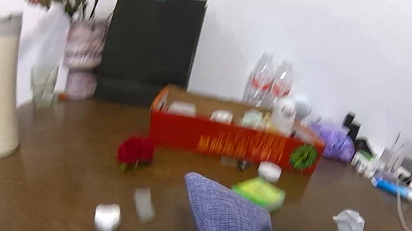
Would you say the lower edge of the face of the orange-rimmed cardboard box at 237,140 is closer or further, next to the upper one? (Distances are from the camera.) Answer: further
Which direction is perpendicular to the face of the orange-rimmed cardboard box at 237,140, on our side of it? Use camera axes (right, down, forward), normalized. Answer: x=0.04, y=0.32, z=-0.95
